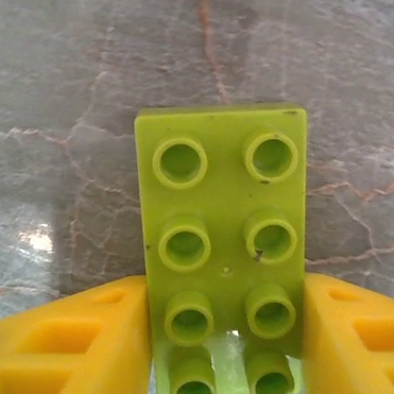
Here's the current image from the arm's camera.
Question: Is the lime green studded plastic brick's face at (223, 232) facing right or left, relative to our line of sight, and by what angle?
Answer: 5° right

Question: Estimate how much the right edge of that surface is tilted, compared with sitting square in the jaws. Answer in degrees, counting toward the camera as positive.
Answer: -5

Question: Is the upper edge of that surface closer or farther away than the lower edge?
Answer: Closer

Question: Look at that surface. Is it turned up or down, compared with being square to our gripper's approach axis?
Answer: Up

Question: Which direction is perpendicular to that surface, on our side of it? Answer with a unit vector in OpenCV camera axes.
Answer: [0.02, 0.32, -0.95]

